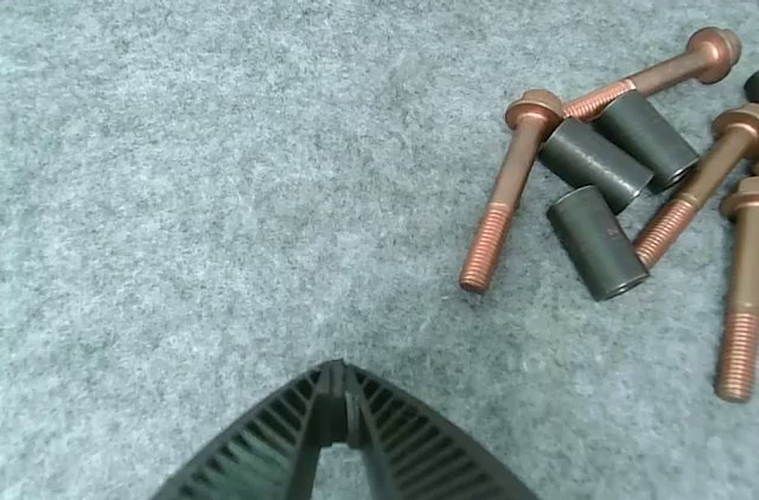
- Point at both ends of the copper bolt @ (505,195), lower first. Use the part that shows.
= (472,292) and (542,89)
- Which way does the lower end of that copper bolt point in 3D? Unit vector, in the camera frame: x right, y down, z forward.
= (-0.36, 0.86, -0.37)
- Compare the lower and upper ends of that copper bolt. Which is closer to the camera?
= lower
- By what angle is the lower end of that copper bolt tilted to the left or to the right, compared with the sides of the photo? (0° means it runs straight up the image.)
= left by 19°
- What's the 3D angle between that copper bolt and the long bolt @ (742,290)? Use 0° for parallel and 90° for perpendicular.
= 7°
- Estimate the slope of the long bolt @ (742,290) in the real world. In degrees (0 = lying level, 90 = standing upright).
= 3°
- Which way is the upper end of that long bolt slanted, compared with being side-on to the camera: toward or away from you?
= away
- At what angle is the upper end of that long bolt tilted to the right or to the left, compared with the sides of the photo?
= right by 3°
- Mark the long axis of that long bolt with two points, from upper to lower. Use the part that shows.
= (747,177) and (737,402)
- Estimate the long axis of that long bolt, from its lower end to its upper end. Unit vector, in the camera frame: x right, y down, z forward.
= (0.25, -0.90, 0.36)
